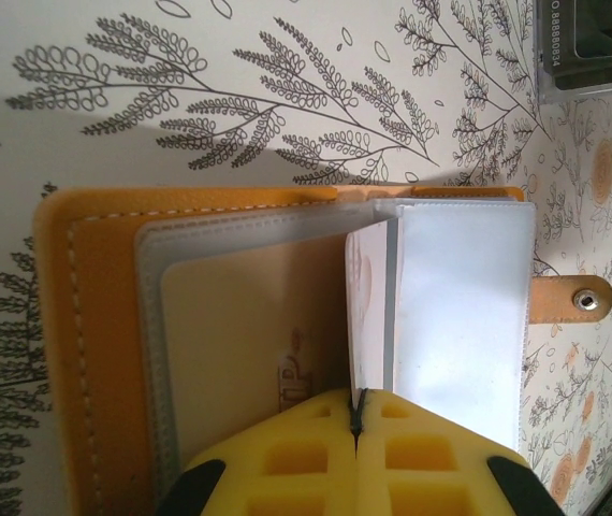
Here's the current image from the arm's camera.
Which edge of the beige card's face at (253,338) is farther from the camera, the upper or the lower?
The lower edge.
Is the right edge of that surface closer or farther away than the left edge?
Farther away.
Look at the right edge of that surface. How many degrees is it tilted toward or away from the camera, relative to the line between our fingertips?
45° away from the camera.
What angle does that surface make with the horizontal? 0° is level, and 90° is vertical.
3°.
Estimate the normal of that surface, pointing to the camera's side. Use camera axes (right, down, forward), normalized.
[0.63, 0.09, -0.77]
